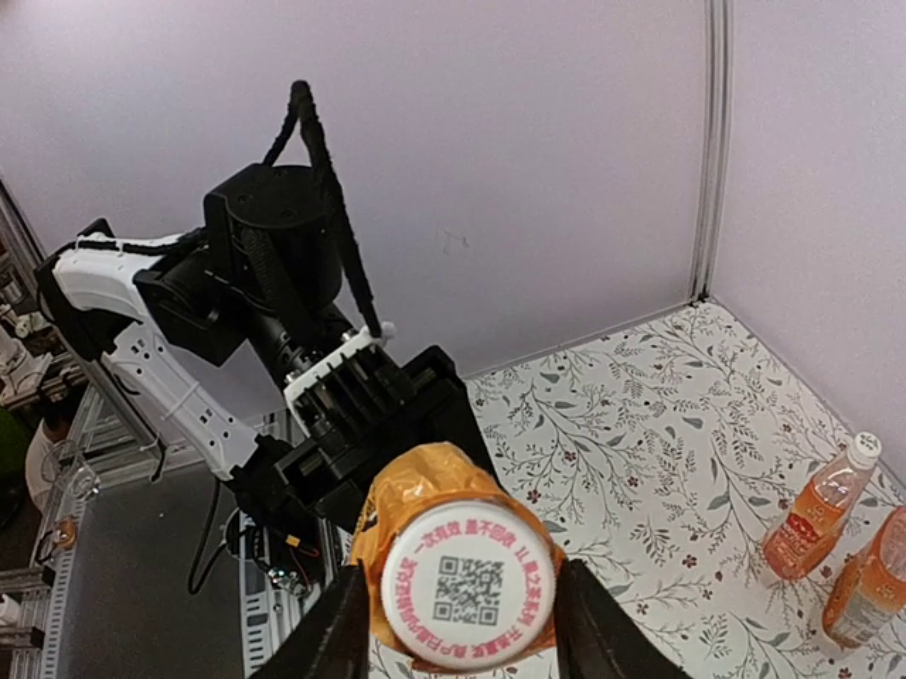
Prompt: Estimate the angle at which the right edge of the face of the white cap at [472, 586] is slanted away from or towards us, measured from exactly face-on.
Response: towards by 2°

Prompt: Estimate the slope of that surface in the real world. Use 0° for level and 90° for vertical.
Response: 23°

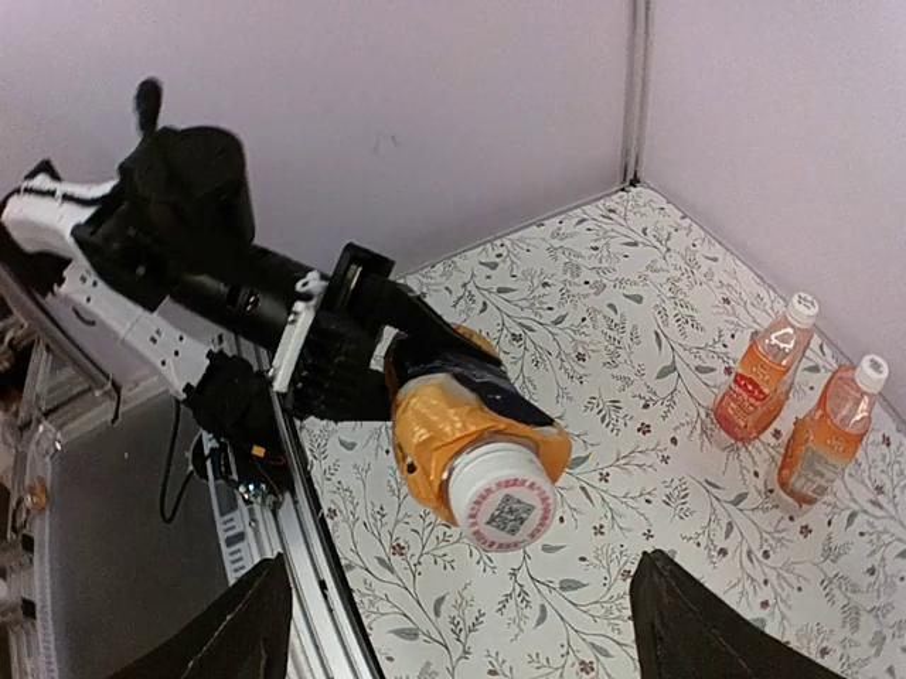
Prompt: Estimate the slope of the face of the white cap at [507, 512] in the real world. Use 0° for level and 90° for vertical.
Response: 51°

